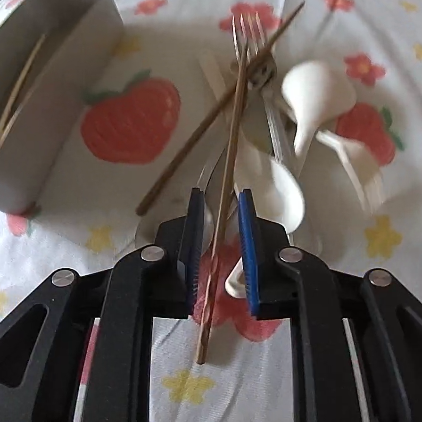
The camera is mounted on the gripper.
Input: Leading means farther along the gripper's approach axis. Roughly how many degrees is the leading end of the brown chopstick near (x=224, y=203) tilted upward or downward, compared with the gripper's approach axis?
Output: Upward by 48 deg.
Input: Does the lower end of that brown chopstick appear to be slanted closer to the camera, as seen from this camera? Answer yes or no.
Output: Yes.
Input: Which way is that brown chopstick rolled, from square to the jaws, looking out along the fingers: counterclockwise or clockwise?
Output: Clockwise.
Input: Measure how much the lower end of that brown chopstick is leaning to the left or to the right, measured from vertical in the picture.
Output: To the left by 9 deg.
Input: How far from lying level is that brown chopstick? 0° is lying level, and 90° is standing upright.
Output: 4 deg.
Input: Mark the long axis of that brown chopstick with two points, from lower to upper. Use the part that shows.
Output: (x=198, y=364) and (x=247, y=39)
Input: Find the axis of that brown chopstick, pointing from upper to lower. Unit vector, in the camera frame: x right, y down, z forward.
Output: x=-0.16, y=0.97, z=-0.17
